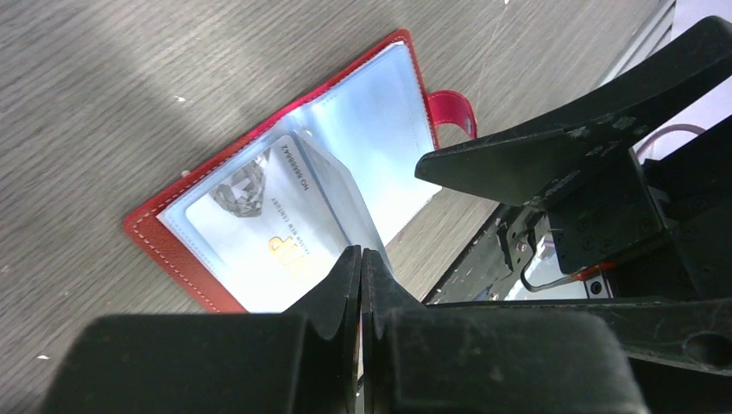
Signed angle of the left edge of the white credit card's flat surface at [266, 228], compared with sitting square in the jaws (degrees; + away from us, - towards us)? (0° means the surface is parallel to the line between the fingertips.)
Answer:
-40
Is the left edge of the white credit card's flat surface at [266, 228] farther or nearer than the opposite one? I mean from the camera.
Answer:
Nearer
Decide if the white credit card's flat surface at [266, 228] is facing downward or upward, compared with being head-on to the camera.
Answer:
Downward
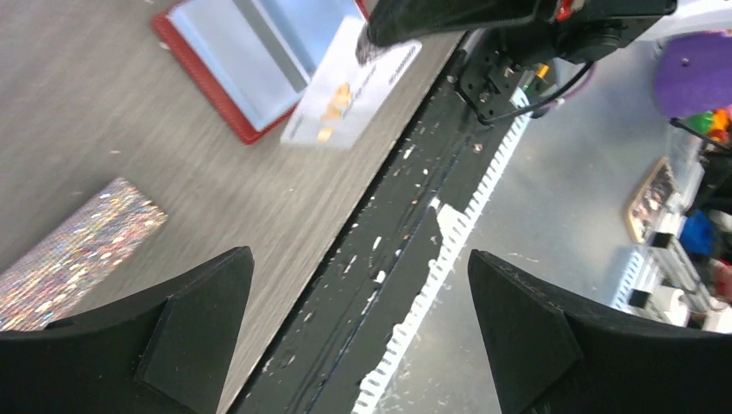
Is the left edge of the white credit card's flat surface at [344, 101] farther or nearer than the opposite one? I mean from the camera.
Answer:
Nearer
